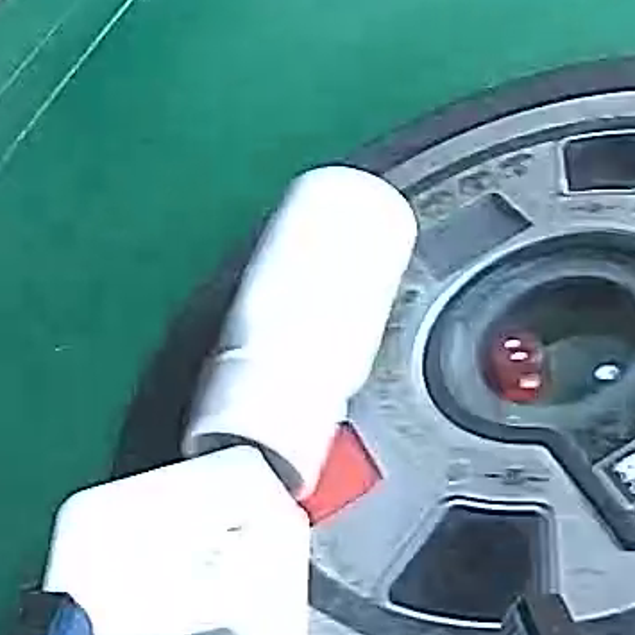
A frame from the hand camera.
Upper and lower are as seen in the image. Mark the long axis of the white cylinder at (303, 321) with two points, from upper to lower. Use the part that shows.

(366, 170) and (241, 472)

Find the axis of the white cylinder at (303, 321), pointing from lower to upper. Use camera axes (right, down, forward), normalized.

(0.30, -0.75, 0.59)

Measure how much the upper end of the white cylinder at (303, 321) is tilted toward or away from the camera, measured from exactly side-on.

Away by 37 deg

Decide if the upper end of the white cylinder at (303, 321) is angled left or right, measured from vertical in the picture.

Right

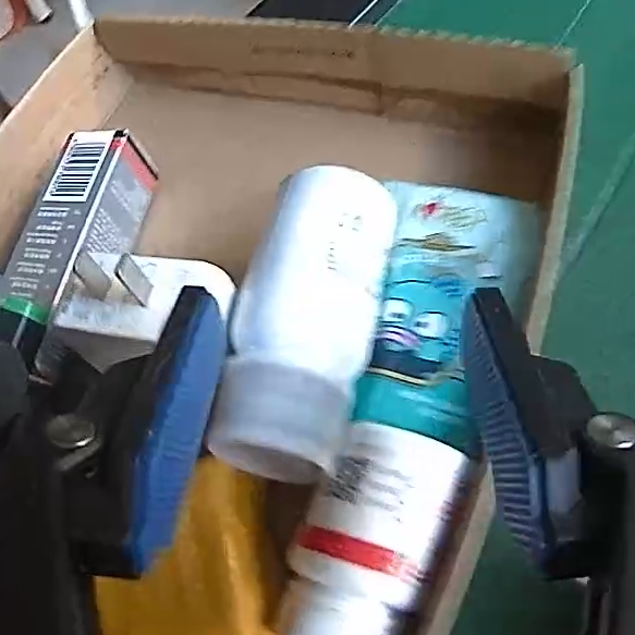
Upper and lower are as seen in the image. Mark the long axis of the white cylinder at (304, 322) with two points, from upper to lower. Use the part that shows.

(348, 168) and (259, 476)

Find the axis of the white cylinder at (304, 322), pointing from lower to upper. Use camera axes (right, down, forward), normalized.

(0.24, -0.88, 0.41)

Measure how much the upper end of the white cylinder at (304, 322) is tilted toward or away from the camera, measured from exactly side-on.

Away by 25 deg

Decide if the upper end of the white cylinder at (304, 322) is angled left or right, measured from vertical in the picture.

Right

